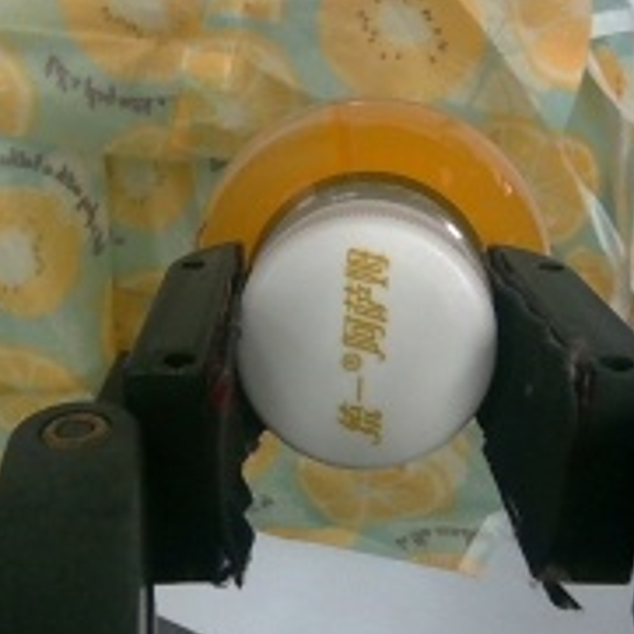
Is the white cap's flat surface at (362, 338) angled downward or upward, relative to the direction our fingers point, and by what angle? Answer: Up by 6°
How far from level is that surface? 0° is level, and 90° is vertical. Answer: 3°
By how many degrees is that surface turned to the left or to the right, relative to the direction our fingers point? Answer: Left by 5°
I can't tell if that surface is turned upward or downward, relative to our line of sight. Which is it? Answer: Down
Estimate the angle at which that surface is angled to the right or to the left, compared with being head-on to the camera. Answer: 0°
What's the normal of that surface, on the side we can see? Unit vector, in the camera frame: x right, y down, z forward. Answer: (-0.06, 0.25, -0.97)
